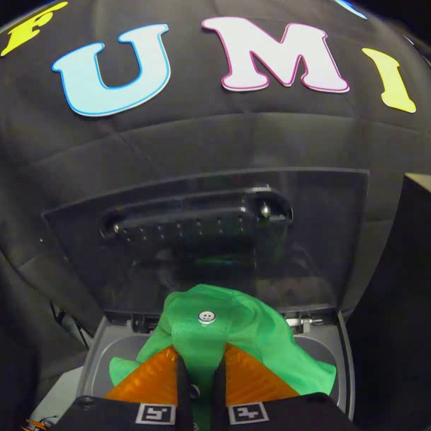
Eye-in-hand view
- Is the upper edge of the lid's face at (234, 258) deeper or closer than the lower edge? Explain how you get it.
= Normal (right, down, forward): x=-0.08, y=0.41, z=-0.91
Result: closer
